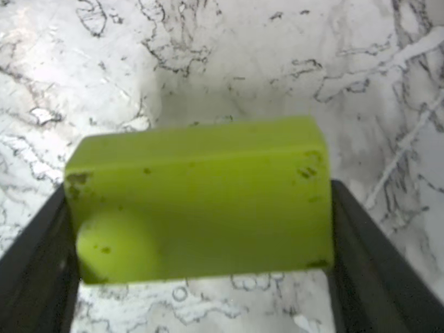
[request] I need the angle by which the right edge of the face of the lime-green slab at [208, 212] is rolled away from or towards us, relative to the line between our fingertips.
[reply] 2° towards us
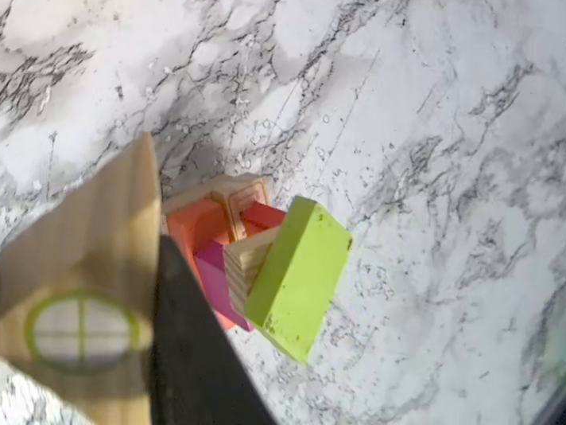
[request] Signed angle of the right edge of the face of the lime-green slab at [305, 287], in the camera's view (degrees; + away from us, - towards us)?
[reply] 46
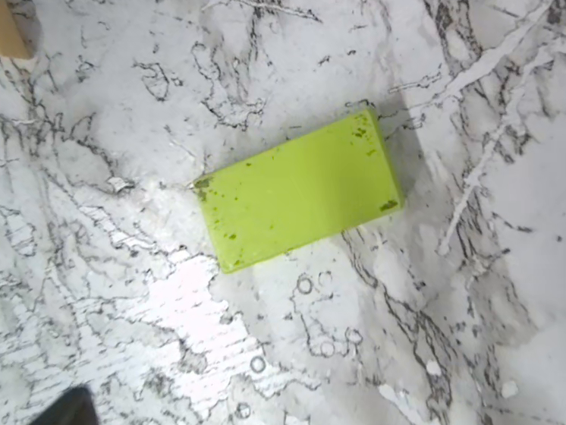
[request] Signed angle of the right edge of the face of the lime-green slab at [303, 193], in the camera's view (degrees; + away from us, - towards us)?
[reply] -14
